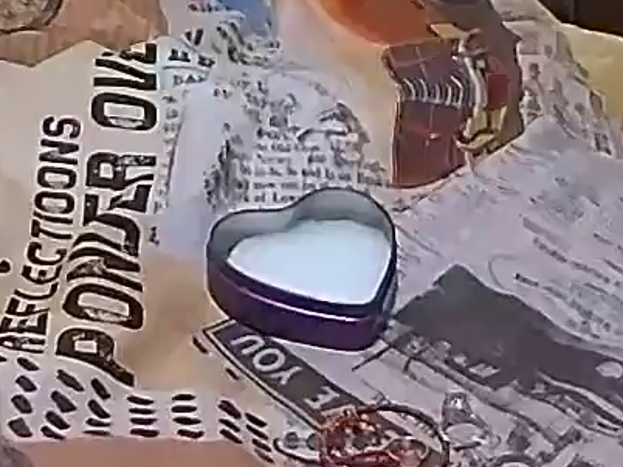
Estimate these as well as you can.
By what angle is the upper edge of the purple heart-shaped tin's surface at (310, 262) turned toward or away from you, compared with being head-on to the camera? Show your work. Normal (right, down, forward): [0.02, -0.76, -0.65]
Result: away from me by 48 deg
